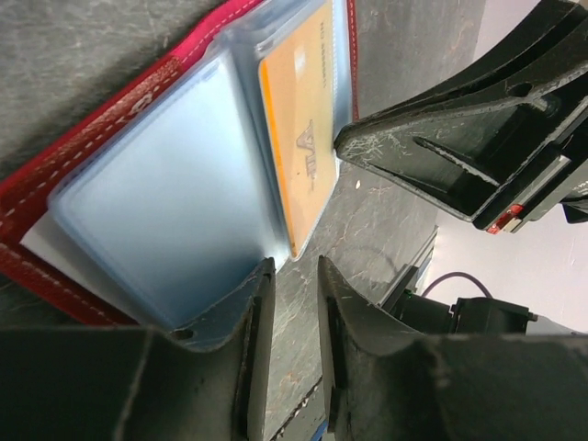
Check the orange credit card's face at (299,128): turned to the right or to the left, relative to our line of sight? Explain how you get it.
Normal (right, down, forward): x=0.90, y=0.21, z=-0.37
Result: To the right
